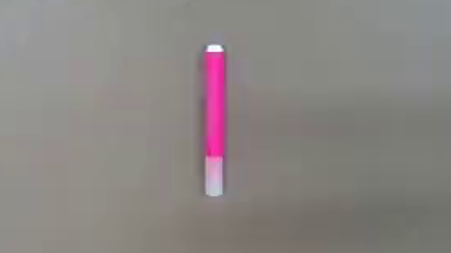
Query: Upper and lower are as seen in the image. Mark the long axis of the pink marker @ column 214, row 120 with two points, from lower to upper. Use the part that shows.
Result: column 214, row 195 and column 214, row 44
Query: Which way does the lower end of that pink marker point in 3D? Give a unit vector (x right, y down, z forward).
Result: x=0.00, y=0.99, z=0.11
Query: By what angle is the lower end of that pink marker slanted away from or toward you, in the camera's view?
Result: 6 degrees away from me
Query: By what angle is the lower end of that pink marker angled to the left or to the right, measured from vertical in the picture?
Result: 0 degrees
